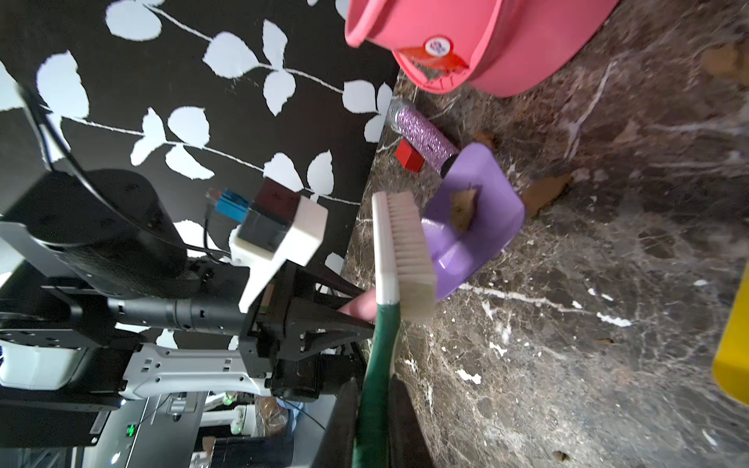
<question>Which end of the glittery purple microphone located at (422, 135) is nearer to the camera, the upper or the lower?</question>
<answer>lower</answer>
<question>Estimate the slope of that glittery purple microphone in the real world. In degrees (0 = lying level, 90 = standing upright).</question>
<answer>3°</answer>
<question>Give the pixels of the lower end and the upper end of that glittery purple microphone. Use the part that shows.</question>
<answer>(452, 167) and (390, 101)</answer>
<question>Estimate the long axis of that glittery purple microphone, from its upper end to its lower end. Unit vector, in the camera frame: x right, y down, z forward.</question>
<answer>x=0.23, y=0.62, z=-0.75</answer>
